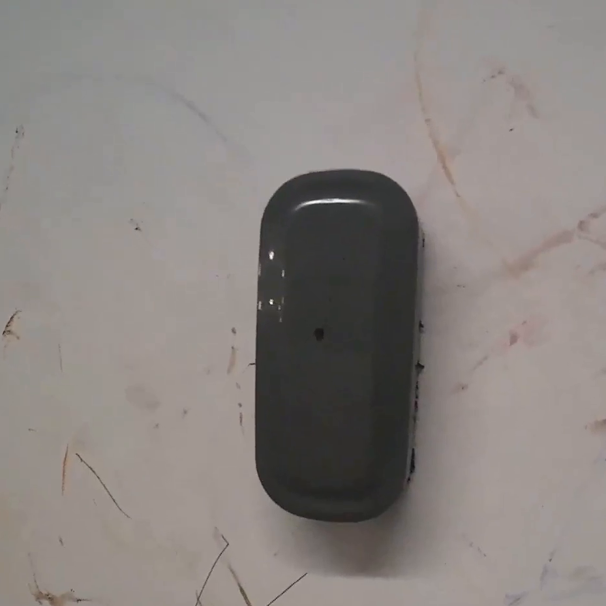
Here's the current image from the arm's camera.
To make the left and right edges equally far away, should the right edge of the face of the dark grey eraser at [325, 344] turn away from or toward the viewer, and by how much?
turn it 20 degrees away from the viewer
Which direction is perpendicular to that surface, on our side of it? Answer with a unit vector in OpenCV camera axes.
[-0.38, -0.08, -0.92]
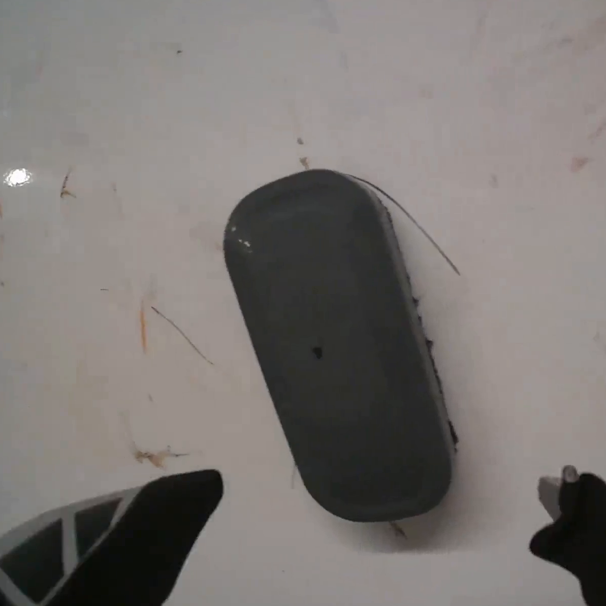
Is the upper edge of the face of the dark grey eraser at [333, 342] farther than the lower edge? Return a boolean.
false
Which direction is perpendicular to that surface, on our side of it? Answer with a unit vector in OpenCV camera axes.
[-0.40, 0.17, -0.90]
